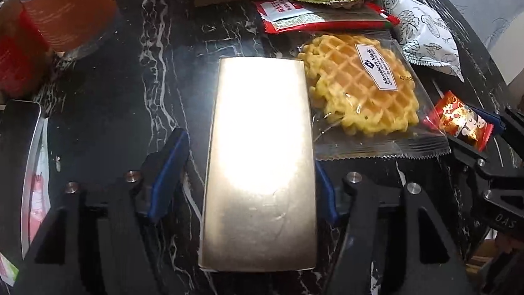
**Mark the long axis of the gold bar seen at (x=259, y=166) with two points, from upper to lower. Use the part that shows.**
(x=255, y=56) and (x=261, y=272)

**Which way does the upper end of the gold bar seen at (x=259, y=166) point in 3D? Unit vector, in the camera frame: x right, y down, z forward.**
x=-0.04, y=-0.95, z=0.31

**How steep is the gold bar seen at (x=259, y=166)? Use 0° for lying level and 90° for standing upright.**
3°

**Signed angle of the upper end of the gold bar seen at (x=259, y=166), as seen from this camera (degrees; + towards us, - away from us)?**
-17

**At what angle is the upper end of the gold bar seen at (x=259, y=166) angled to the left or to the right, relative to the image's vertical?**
Left by 2°

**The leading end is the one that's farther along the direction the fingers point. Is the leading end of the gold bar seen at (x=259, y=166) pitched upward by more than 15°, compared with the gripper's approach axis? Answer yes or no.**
Yes

